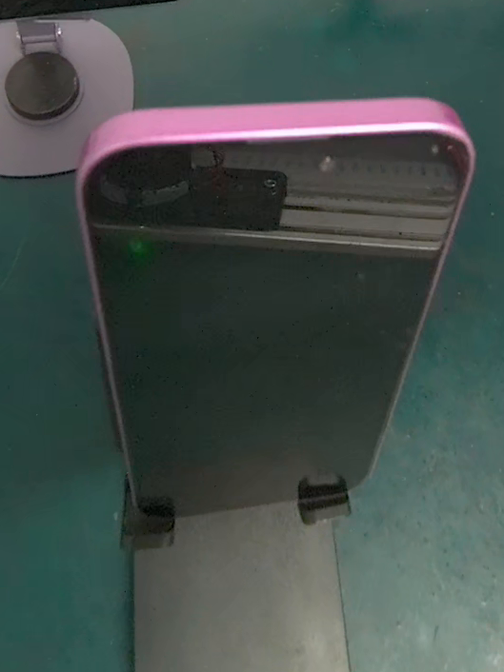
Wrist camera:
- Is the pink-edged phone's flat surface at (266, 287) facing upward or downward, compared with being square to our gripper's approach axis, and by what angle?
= 13° down
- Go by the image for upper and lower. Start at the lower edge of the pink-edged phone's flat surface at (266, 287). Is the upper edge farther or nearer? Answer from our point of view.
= nearer
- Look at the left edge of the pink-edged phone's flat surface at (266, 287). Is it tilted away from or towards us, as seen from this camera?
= towards
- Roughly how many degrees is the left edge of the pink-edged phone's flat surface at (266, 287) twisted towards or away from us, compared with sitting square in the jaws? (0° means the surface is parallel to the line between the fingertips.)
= 8° towards
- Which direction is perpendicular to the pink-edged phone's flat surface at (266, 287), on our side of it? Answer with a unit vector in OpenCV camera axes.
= (0.10, 0.85, -0.52)
